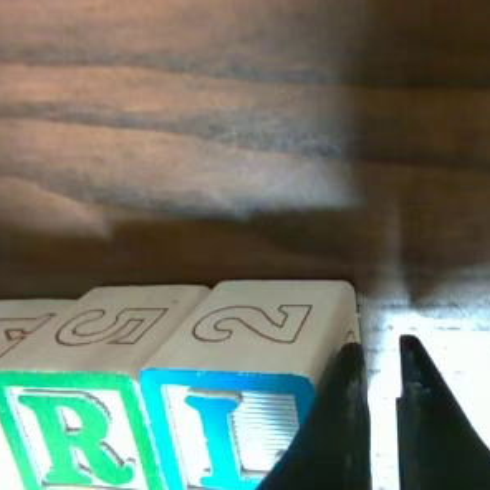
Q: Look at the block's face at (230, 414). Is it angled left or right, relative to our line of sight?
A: Left.
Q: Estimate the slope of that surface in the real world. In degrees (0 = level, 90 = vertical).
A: 3 deg.
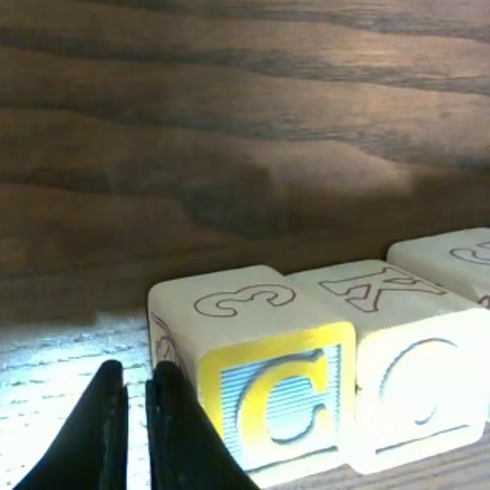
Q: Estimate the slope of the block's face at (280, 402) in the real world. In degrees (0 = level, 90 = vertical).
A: 1 deg.
